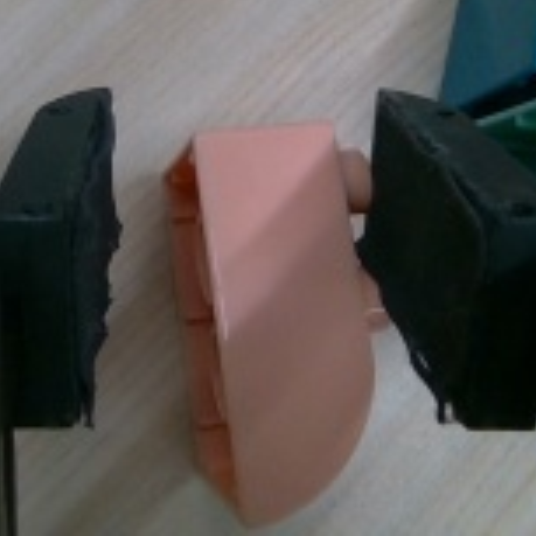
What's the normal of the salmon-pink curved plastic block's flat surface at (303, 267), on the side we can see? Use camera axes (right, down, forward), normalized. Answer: x=0.25, y=-0.03, z=-0.97
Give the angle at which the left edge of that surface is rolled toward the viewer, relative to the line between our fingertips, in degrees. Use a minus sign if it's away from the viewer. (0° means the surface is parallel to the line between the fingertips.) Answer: 8
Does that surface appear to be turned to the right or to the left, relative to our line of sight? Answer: To the right.
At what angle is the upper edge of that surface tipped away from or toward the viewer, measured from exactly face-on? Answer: Away from the viewer by 2 deg.
